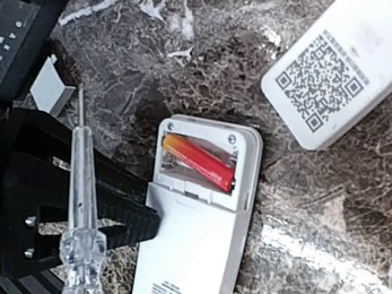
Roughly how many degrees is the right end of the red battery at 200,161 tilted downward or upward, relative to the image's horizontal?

Downward by 35 degrees

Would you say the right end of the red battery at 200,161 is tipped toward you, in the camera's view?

Yes

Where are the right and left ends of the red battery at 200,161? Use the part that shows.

235,185 and 165,136

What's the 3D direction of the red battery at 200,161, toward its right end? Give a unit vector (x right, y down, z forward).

(0.73, 0.48, -0.50)

